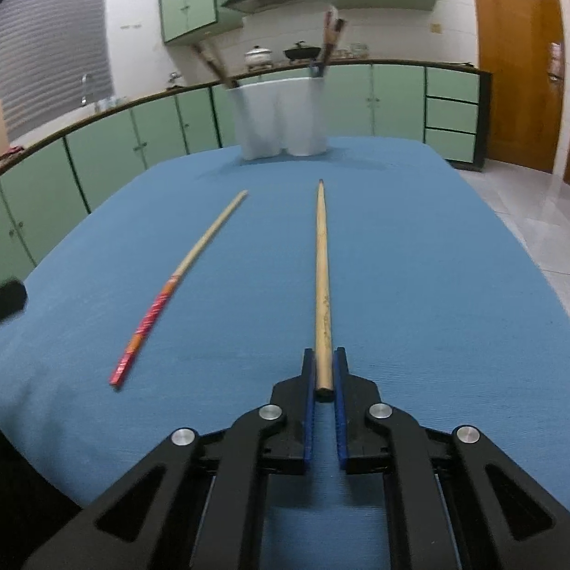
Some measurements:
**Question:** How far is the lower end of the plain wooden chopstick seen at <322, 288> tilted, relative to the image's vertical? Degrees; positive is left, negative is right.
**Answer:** -1

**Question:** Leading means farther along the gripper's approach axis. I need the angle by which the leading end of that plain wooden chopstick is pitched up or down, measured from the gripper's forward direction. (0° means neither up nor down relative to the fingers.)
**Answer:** 25 deg up

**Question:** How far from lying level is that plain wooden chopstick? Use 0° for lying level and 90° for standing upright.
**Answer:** 1 deg

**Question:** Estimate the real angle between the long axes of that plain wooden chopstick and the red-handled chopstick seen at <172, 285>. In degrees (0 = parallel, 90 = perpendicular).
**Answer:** 8 deg

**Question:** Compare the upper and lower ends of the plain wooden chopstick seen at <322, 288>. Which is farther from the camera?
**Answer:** the upper end

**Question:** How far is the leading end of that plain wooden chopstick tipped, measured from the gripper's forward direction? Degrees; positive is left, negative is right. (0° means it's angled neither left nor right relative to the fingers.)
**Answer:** 1

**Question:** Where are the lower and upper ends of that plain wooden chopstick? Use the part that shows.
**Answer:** <324, 396> and <320, 180>

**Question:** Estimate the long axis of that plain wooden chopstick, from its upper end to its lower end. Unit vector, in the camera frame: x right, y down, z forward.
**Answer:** x=-0.09, y=0.65, z=-0.76

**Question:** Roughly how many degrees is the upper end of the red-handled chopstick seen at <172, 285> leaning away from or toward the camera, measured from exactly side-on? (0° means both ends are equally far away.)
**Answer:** 43 deg away from the camera

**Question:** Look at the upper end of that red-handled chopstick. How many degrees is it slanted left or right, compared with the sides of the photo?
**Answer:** 34 deg right

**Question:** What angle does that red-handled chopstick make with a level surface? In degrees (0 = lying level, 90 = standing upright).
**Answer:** 0 deg

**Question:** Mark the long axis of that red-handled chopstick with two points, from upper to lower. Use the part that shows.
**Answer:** <246, 190> and <112, 387>

